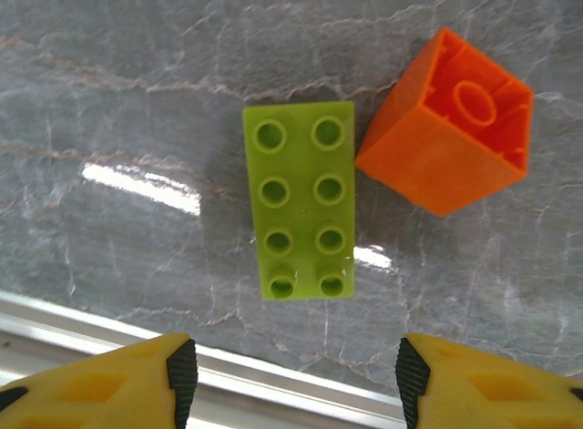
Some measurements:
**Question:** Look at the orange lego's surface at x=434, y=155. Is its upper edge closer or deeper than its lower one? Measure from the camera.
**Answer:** Closer.

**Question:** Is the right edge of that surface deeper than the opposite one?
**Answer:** No.

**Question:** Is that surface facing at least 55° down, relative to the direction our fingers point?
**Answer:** No.

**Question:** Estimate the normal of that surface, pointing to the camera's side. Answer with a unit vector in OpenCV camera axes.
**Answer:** [-0.38, 0.79, -0.48]

